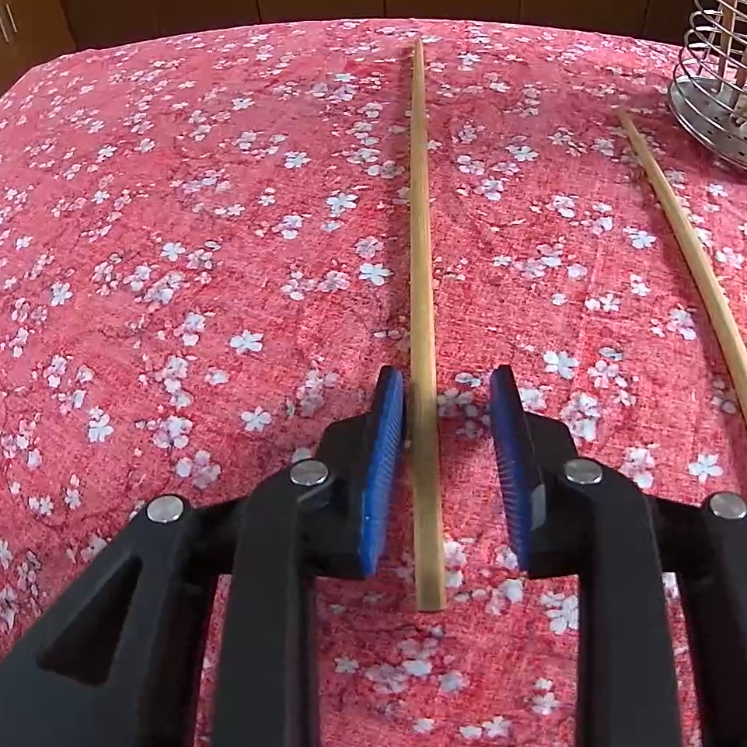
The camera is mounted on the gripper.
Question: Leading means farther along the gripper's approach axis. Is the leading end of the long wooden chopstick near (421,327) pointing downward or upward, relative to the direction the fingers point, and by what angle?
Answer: Upward by 36 deg.

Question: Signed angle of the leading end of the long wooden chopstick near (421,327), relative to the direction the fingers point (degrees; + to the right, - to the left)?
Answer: -3

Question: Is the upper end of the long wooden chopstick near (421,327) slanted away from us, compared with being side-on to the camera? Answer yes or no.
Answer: Yes.

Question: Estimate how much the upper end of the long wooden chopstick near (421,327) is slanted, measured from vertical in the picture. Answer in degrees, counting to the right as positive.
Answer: -1

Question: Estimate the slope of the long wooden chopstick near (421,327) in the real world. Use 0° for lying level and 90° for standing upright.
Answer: 0 deg.

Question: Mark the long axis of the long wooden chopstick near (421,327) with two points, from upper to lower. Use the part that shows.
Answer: (418,40) and (431,611)

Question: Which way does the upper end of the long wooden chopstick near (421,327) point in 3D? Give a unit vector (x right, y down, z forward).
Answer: x=0.03, y=-0.90, z=0.43

